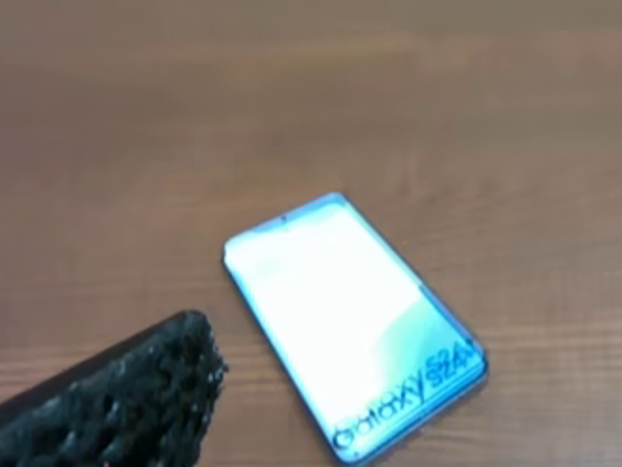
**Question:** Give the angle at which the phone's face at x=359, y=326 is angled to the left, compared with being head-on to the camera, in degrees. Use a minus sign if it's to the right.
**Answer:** 14

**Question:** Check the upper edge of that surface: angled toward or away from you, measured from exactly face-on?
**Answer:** Away

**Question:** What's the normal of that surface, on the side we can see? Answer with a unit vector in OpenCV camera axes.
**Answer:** x=-0.22, y=-0.74, z=-0.63

